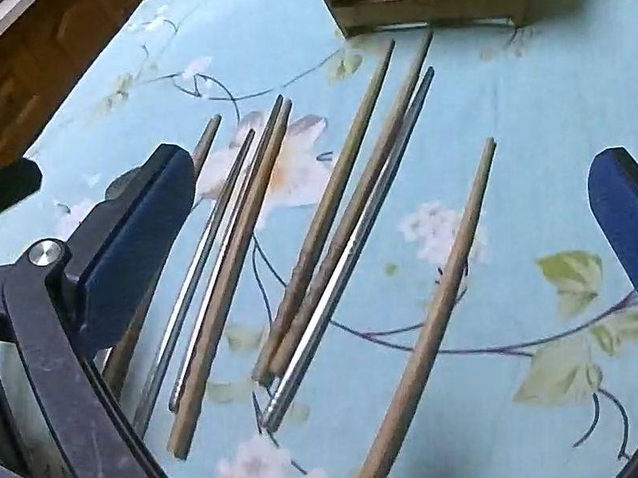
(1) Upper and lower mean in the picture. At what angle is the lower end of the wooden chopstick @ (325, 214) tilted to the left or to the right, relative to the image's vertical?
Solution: left by 21 degrees
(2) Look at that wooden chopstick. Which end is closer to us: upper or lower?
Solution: lower
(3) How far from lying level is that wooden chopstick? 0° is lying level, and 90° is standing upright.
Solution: 0 degrees
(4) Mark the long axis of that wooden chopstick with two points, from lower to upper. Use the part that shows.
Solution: (258, 382) and (392, 41)
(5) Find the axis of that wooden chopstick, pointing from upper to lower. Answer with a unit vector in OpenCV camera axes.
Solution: [-0.33, 0.86, -0.38]
